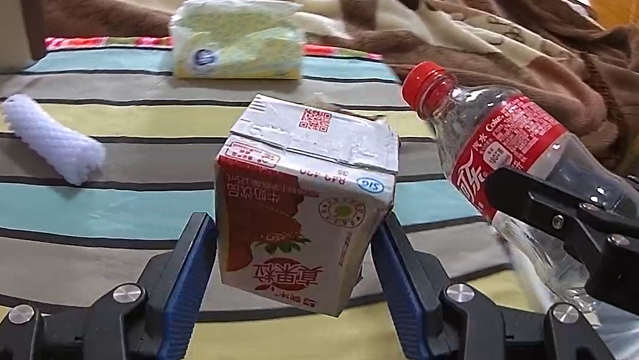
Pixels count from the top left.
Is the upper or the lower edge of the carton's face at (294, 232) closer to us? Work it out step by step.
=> Normal (right, down, forward): x=-0.12, y=0.59, z=-0.80
Result: Upper.
